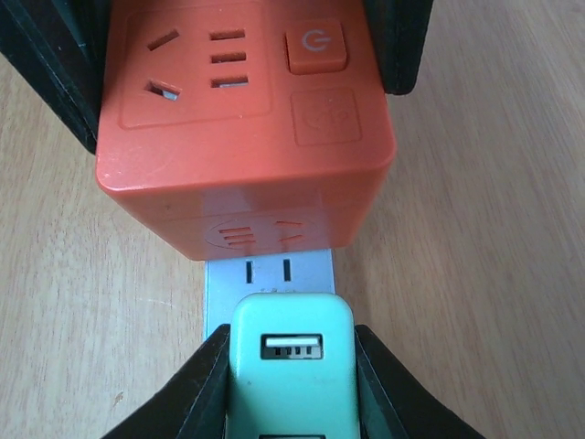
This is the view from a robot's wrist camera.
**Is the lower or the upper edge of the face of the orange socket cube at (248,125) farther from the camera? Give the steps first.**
Normal (right, down, forward): [-0.02, -0.30, -0.95]
Result: Upper

